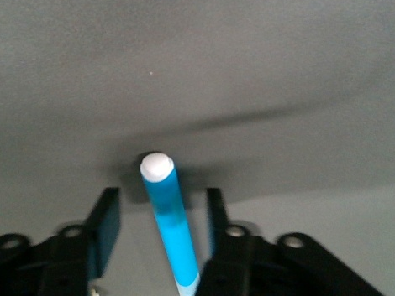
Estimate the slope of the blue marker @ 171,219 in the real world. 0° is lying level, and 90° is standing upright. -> 0 degrees
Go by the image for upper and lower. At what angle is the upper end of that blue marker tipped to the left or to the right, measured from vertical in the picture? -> 16 degrees to the left
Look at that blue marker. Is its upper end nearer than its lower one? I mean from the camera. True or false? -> true
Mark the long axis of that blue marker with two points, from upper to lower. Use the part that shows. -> 152,152 and 192,295
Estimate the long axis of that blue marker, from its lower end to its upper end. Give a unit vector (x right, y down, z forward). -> [-0.13, -0.73, -0.67]
